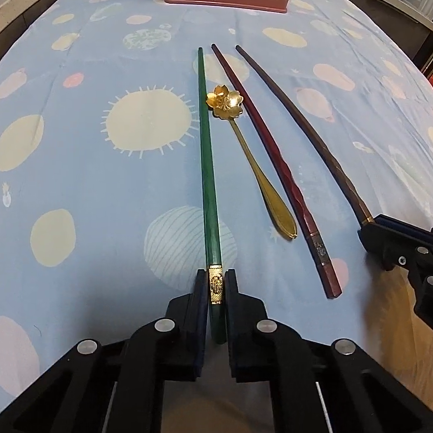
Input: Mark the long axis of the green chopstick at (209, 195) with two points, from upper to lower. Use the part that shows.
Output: (200, 47) and (220, 343)
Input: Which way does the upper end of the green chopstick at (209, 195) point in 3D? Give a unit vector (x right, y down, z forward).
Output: (-0.07, -0.92, 0.40)
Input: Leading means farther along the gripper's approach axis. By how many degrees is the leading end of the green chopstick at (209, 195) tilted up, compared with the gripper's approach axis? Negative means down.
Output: 50
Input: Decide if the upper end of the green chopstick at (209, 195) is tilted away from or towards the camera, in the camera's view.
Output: Away from the camera.
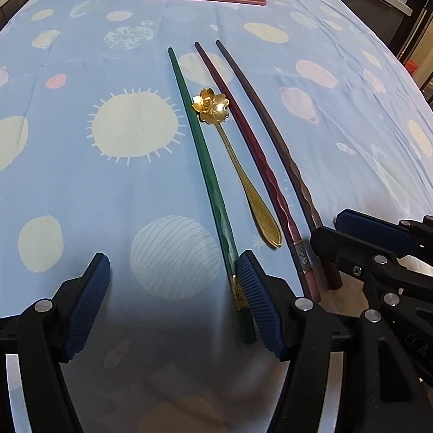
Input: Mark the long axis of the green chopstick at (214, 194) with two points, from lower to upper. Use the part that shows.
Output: (248, 343) and (169, 47)
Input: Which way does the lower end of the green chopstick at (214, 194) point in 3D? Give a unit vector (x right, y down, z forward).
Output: (0.24, 0.93, -0.28)
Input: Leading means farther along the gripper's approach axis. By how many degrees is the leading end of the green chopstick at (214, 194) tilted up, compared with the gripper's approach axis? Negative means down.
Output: 49
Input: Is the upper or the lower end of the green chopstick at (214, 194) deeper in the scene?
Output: The upper end.
